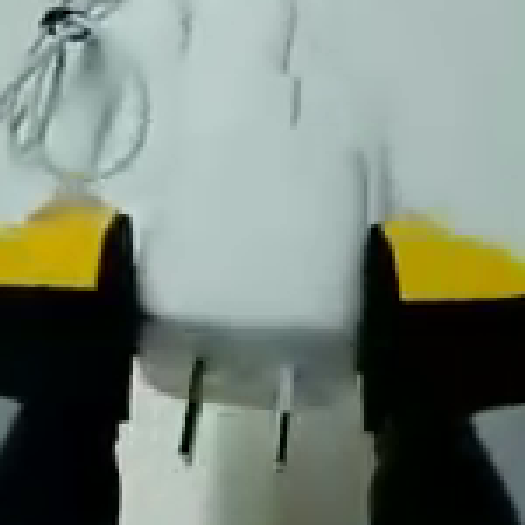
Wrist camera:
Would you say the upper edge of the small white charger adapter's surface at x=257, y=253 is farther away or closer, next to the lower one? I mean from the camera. farther away
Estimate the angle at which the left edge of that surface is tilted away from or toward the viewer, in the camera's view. away by 3°
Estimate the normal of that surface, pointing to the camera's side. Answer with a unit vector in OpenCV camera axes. (-0.05, -0.43, -0.90)
